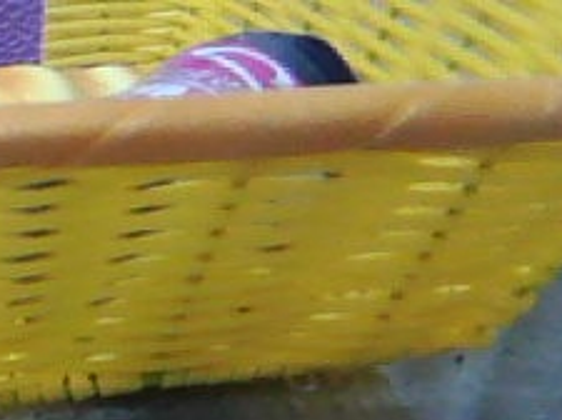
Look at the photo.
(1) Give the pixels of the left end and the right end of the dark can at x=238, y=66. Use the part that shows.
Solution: x=126, y=79 and x=357, y=52
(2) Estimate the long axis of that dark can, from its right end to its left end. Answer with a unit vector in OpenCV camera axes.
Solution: (-0.78, 0.09, -0.62)
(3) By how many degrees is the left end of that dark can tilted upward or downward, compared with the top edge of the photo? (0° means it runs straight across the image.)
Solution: Downward by 7 degrees
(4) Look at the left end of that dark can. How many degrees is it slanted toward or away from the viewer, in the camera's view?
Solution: Toward the viewer by 37 degrees
